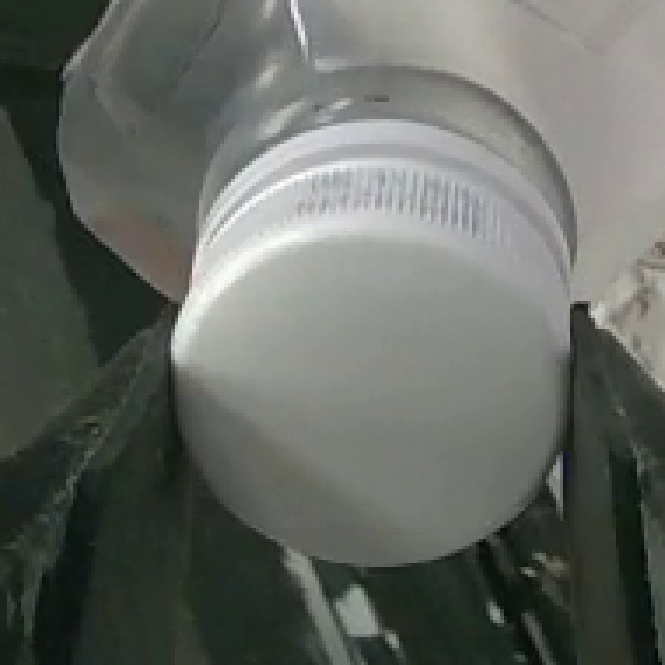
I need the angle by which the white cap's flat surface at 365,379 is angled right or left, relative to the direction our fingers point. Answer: right by 1°
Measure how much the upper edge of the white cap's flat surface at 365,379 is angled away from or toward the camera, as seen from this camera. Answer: toward the camera by 28°
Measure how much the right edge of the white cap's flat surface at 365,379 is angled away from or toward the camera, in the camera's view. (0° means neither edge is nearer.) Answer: toward the camera by 2°
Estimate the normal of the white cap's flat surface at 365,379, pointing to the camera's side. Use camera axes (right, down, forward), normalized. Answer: (-0.05, 0.43, -0.90)
